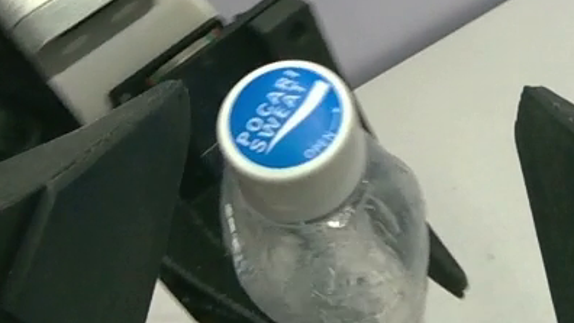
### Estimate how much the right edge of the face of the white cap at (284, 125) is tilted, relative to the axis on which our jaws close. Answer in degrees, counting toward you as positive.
4

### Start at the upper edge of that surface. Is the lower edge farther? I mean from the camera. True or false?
False

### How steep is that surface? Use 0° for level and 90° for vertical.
15 degrees

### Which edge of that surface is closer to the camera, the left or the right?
Right

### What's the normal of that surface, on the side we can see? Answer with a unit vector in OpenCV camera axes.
[-0.16, -0.39, -0.91]

